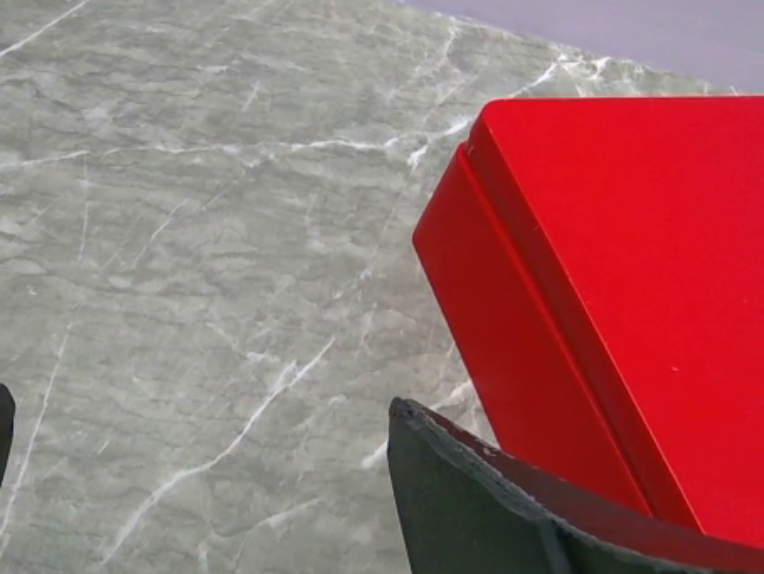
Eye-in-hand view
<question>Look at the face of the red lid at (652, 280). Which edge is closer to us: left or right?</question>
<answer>left</answer>
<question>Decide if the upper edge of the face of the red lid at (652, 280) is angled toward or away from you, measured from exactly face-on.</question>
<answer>away</answer>
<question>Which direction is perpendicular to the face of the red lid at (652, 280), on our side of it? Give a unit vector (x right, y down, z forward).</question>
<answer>x=0.29, y=-0.56, z=-0.77</answer>
